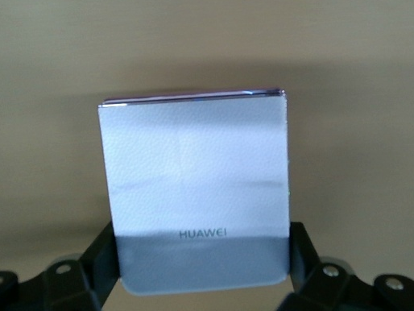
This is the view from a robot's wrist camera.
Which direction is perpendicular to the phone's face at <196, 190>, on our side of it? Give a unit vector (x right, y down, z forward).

[-0.03, 0.25, -0.97]

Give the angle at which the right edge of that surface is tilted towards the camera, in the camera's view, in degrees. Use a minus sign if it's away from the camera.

4

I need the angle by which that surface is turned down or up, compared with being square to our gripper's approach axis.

Down by 1°

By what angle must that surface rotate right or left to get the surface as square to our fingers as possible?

Turn it left by 2°

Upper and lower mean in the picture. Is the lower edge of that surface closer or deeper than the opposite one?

Deeper

